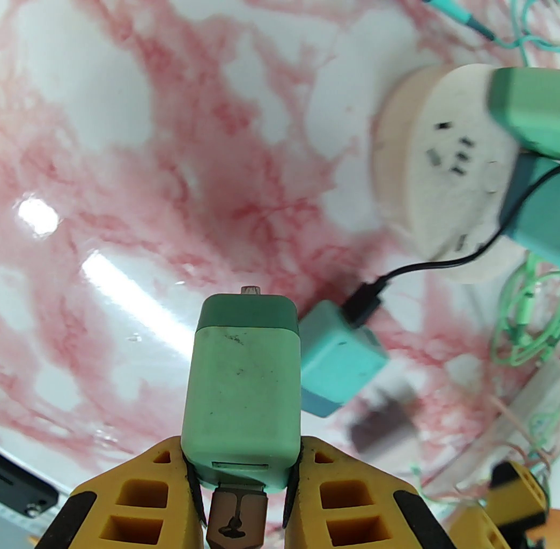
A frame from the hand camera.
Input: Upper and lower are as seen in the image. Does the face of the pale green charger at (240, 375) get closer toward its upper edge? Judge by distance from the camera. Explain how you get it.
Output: Normal (right, down, forward): (0.01, -0.59, -0.81)
Result: no
